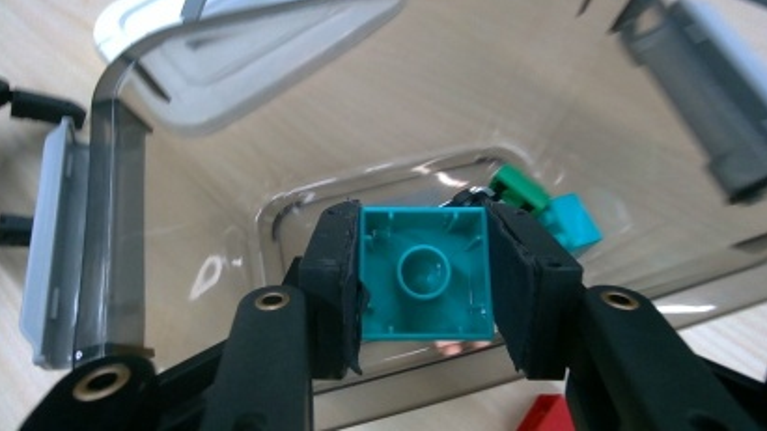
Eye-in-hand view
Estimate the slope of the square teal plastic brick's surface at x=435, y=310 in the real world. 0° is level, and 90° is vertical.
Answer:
8°
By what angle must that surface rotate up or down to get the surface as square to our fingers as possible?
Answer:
turn it 34° down
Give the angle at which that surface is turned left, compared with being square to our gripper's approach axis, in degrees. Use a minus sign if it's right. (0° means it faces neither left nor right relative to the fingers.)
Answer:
3
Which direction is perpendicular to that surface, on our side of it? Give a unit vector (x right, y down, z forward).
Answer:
(-0.04, -0.27, -0.96)
